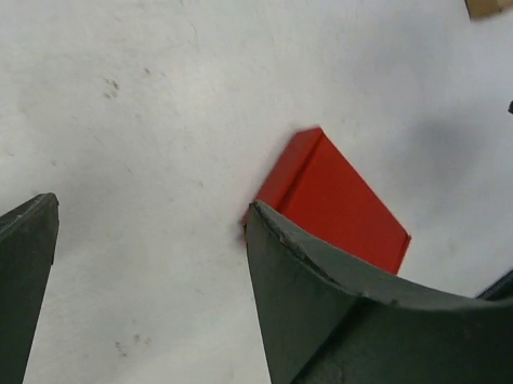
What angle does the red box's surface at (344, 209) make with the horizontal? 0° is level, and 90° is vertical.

4 degrees

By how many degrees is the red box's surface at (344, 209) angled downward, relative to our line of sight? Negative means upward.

0

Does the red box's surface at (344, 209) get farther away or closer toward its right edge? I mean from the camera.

Farther away

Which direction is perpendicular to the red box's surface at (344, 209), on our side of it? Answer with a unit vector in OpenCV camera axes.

[0.68, -0.03, -0.73]

